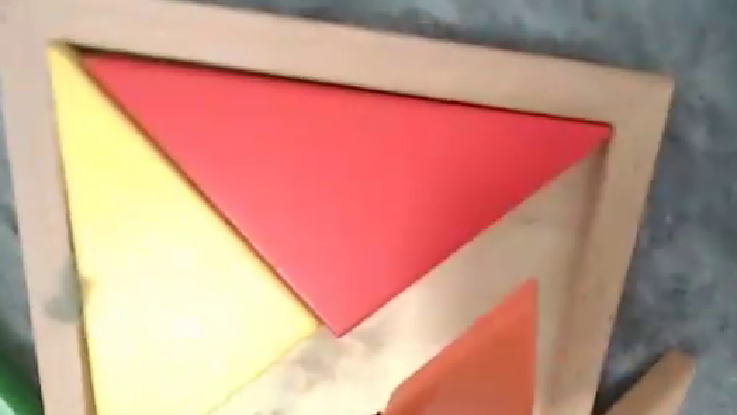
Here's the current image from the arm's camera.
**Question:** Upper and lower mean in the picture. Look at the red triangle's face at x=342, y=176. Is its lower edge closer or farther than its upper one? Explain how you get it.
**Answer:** Normal (right, down, forward): [-0.14, 0.19, -0.97]
Result: farther

